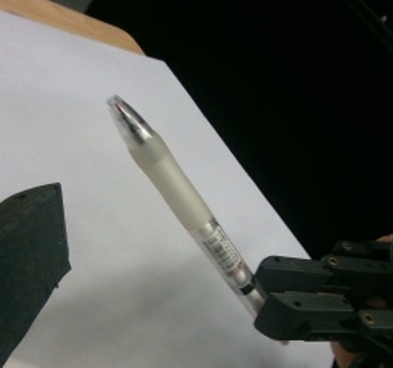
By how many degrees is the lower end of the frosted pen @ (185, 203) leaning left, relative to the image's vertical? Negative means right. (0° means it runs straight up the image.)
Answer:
-35
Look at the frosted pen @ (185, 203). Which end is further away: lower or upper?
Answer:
lower
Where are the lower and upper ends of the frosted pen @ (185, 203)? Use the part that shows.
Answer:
(262, 311) and (111, 97)
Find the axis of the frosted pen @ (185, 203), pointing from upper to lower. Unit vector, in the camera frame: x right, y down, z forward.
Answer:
(0.48, 0.74, 0.47)
